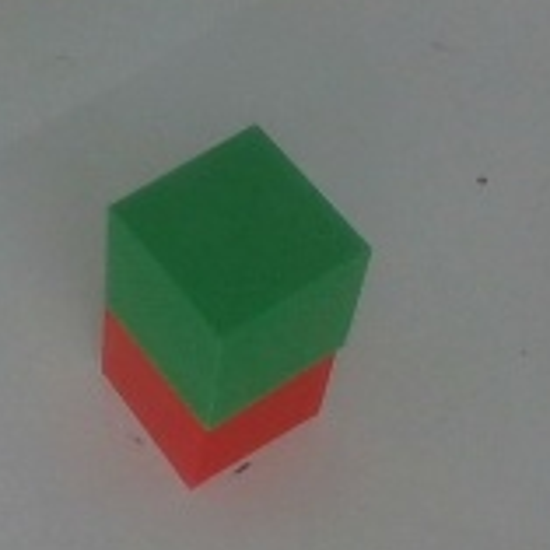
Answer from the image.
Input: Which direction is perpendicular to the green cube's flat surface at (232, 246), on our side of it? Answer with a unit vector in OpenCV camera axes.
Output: [0.05, -0.49, -0.87]
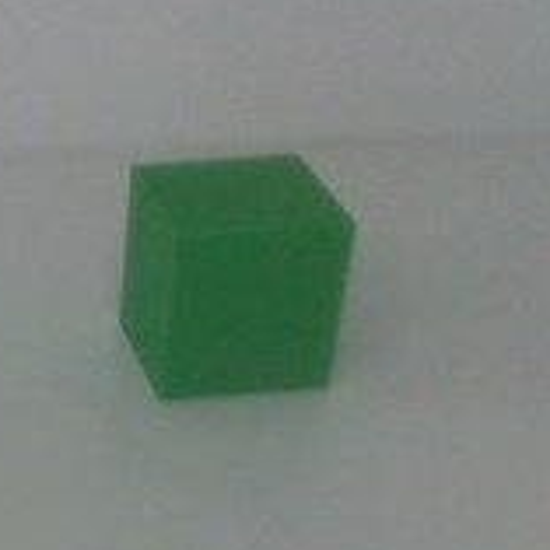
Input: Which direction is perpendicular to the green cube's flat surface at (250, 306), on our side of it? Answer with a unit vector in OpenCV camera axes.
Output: [0.29, 0.36, -0.88]
